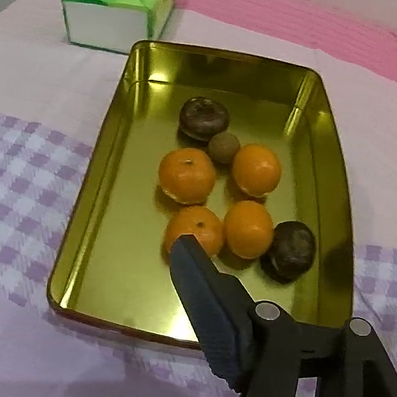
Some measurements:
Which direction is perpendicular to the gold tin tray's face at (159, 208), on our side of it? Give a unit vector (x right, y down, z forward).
x=0.17, y=-0.50, z=-0.85
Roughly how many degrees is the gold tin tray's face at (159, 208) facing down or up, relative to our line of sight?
up by 29 degrees
